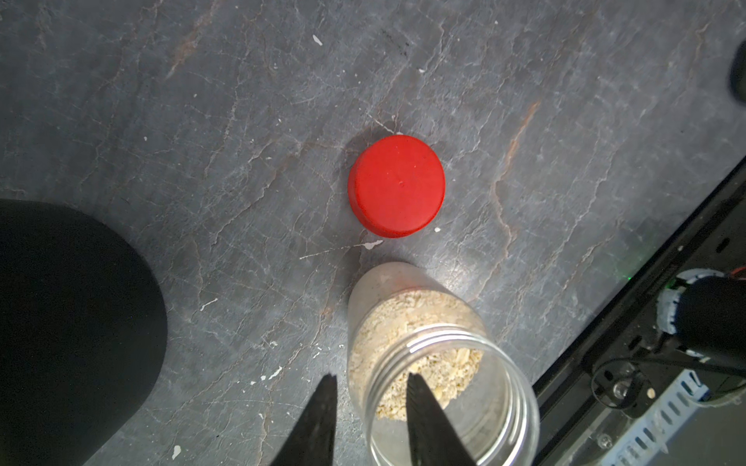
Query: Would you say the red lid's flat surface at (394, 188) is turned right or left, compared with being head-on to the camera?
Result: right
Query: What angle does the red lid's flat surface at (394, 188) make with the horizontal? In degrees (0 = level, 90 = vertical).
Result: 1 degree
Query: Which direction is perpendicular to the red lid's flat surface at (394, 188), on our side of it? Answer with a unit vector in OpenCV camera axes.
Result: (0.08, 0.07, -0.99)
